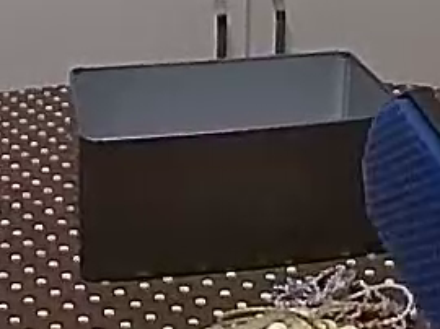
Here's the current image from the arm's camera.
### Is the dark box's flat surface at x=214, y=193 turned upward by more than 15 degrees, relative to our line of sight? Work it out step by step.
Normal (right, down, forward): x=0.20, y=0.40, z=-0.89
Result: No.

